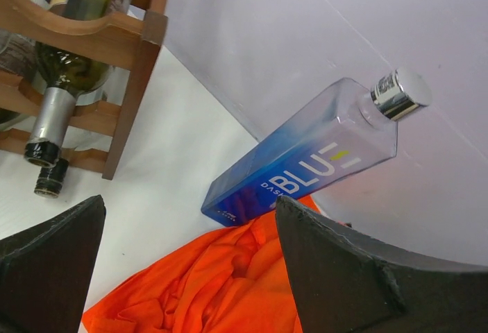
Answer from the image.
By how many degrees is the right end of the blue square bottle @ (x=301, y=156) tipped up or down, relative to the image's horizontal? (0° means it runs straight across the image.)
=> 31 deg up
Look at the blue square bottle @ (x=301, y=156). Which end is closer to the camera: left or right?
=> Right
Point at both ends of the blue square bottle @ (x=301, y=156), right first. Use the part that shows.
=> (x=426, y=82) and (x=203, y=214)
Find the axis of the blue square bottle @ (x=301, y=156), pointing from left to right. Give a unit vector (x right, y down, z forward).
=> (0.53, -0.38, -0.76)
